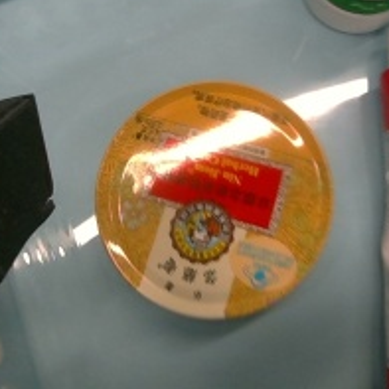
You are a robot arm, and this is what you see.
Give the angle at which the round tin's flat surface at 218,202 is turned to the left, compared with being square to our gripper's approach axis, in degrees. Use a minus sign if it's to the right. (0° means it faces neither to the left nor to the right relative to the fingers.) 0
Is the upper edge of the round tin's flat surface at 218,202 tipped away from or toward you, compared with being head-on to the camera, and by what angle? 8° away from me
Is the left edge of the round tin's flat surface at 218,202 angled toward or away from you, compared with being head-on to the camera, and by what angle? 2° away from me
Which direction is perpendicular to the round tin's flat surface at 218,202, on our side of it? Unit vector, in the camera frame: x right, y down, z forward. [-0.08, -0.15, -0.98]
